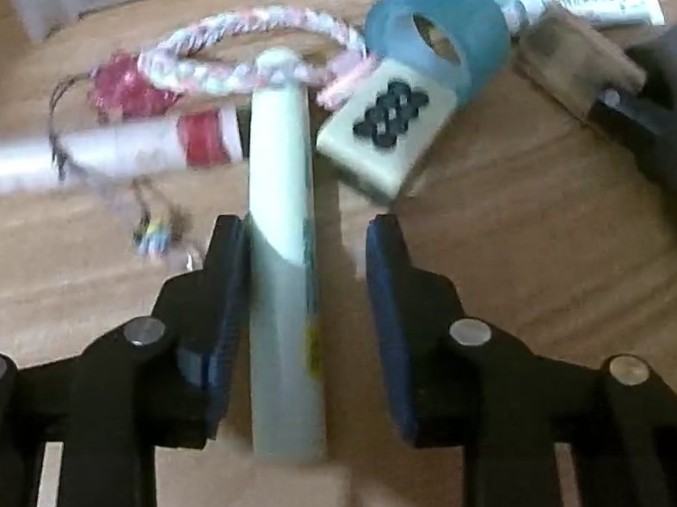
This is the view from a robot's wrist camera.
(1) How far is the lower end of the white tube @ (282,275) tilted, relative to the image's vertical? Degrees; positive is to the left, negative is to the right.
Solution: -2
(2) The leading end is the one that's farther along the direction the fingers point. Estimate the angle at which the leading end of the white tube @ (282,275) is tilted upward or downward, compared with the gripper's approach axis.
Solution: up by 43 deg
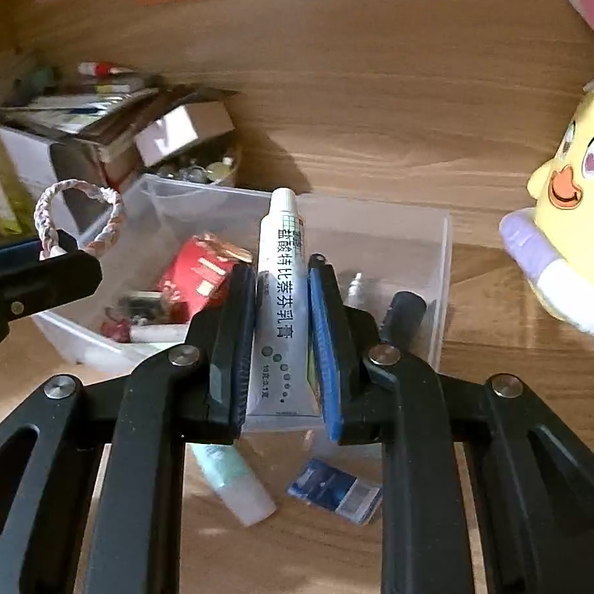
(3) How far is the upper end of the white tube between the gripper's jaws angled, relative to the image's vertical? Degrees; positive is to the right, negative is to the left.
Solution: 0
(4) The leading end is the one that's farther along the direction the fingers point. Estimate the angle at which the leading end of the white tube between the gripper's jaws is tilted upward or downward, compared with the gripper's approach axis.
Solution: up by 30 deg
